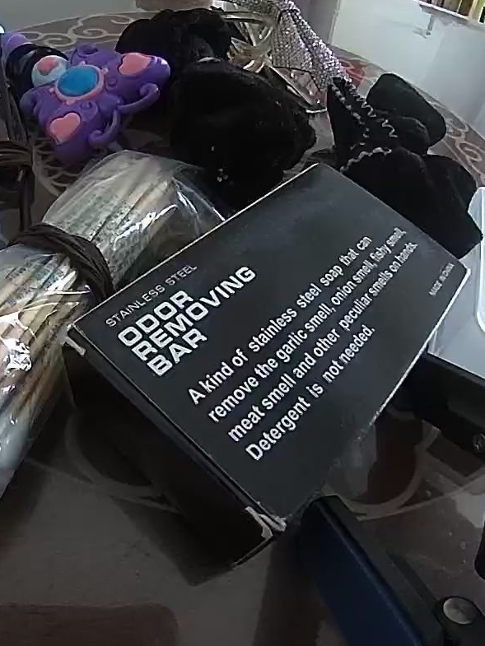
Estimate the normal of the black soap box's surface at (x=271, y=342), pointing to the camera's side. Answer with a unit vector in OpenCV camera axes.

(0.24, -0.60, -0.77)

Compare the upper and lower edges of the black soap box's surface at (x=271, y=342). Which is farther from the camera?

Upper

